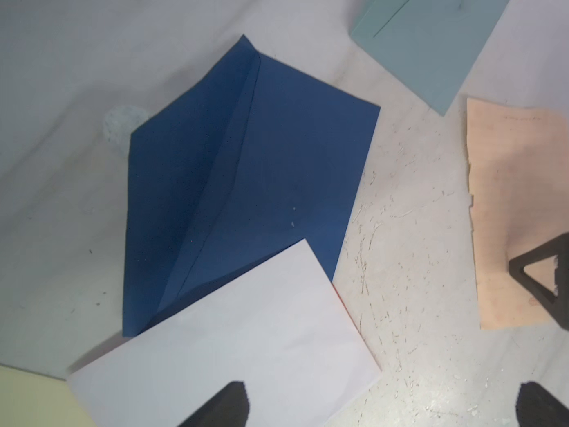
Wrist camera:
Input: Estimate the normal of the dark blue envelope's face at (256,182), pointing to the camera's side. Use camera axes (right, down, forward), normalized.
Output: [-0.05, -0.19, -0.98]
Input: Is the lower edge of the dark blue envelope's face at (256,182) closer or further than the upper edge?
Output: Closer
